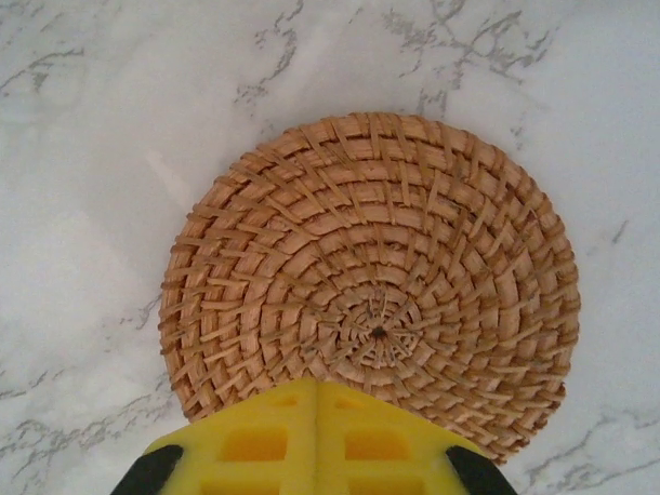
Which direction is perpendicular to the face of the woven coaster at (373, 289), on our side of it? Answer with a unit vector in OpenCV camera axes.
[0.05, 0.23, -0.97]
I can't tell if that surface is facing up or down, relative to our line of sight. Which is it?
down
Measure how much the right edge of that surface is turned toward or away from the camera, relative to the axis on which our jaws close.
away by 1°
